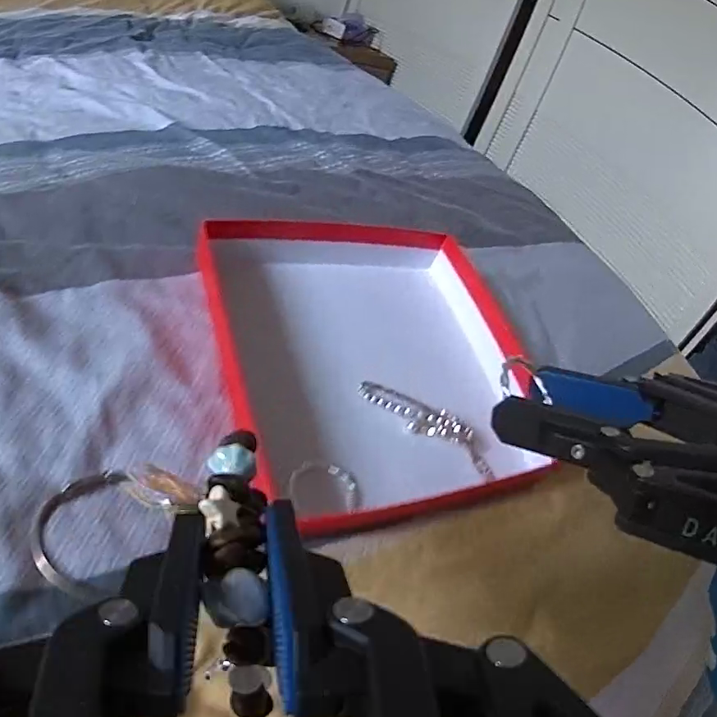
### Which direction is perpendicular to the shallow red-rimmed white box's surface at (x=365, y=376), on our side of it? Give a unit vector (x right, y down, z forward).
[0.38, -0.60, -0.71]

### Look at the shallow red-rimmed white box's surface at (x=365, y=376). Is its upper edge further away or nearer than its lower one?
further away

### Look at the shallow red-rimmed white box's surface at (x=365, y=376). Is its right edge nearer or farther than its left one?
farther

